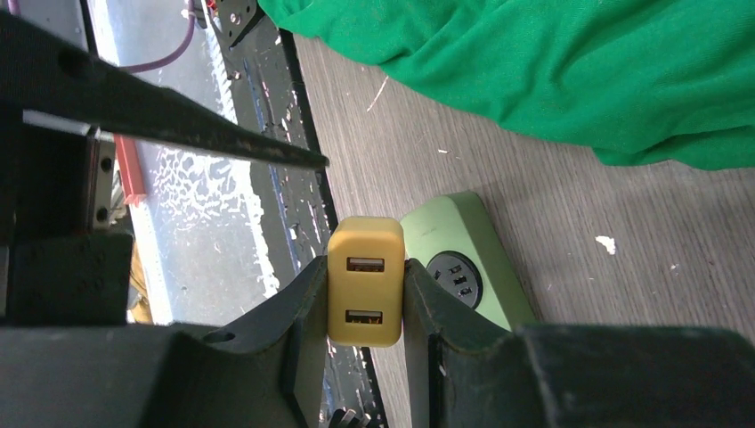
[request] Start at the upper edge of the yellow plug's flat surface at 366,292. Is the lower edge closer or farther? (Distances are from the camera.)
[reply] Farther.
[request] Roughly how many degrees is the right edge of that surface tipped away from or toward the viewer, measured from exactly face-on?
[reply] Toward by 5°.
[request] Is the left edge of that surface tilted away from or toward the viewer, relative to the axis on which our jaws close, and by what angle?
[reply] Away by 4°.
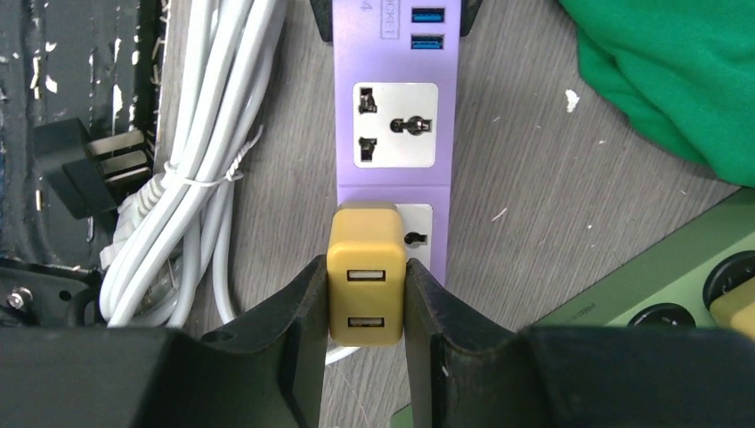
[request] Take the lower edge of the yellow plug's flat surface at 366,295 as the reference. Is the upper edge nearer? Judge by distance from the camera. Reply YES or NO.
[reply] YES
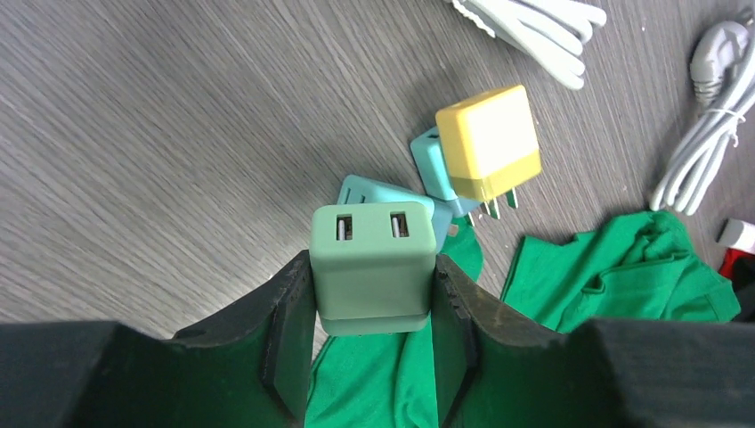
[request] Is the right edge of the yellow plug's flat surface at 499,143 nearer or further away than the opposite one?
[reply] Further away.
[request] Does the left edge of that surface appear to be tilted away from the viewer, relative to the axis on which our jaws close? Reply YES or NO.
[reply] NO
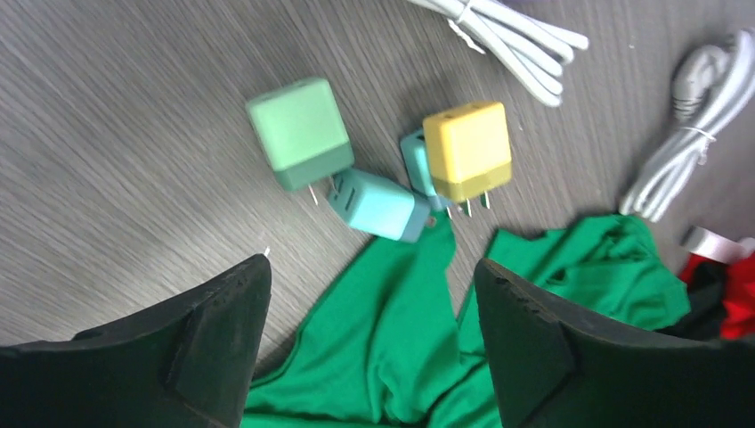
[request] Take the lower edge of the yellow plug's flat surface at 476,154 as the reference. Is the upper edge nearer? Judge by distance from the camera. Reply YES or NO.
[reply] YES
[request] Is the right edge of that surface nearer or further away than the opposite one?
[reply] Further away.
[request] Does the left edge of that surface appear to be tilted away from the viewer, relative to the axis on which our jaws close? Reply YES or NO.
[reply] NO
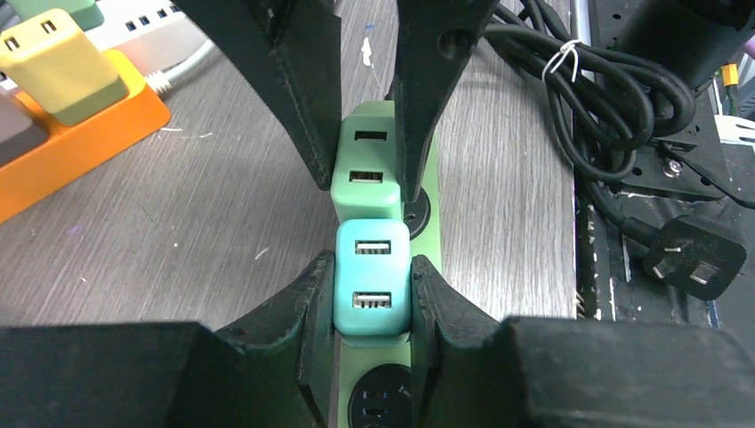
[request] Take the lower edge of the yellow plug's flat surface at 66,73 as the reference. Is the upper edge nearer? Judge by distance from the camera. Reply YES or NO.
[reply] YES
